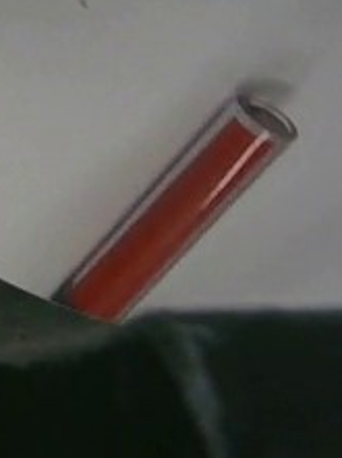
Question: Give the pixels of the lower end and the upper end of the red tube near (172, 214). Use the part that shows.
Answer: (76, 316) and (272, 106)

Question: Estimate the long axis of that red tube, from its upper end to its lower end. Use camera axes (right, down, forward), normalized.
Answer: x=-0.58, y=0.67, z=0.47

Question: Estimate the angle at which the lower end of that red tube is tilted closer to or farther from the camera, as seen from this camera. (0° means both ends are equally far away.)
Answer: 28° farther from the camera

